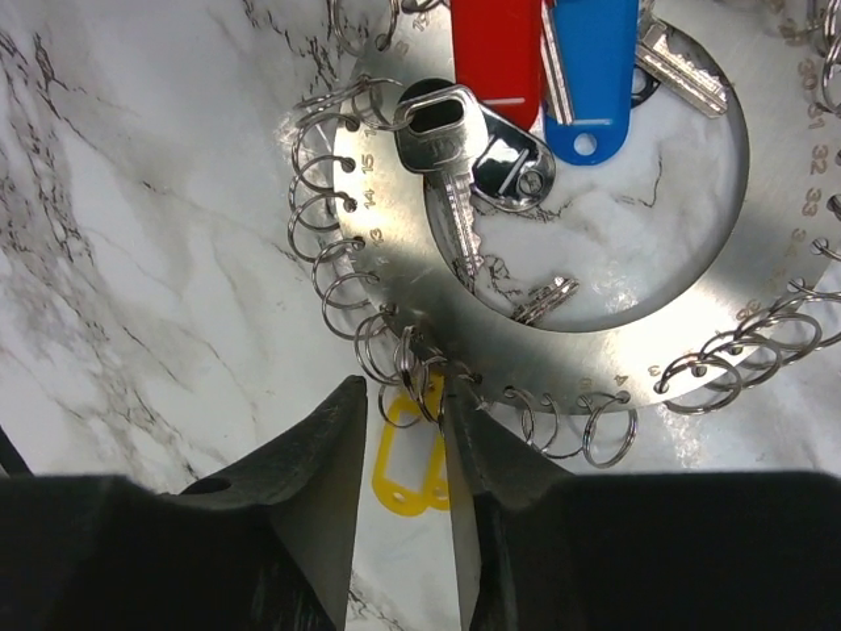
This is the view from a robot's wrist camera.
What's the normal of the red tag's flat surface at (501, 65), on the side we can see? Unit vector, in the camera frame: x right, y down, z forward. (-0.15, 0.69, -0.71)
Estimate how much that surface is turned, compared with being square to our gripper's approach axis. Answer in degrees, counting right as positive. -9
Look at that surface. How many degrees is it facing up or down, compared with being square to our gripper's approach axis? 6 deg up.
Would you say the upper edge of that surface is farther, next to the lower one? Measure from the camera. No.
